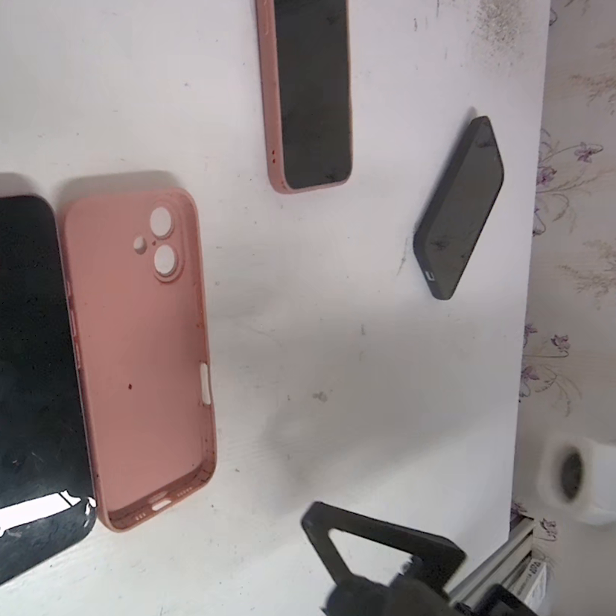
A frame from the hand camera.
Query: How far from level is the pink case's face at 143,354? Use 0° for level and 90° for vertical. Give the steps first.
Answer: Normal (right, down, forward): [0.81, 0.08, -0.58]
Up: [0.81, 0.07, -0.58]
Result: 1°
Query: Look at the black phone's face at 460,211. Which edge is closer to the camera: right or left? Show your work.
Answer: Normal (right, down, forward): [0.79, 0.08, -0.60]
Result: left
